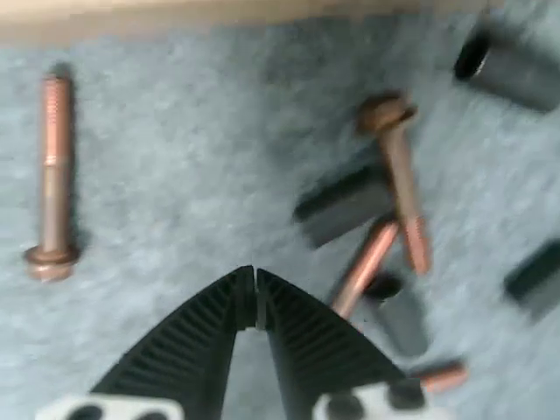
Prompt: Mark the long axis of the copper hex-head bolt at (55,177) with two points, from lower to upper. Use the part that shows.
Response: (52,280) and (59,72)

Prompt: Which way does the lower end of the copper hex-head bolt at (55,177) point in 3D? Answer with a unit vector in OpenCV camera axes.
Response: (-0.16, 0.96, 0.24)

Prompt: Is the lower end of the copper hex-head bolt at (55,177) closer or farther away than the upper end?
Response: farther away

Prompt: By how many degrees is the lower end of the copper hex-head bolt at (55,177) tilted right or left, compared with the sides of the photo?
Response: 2° left

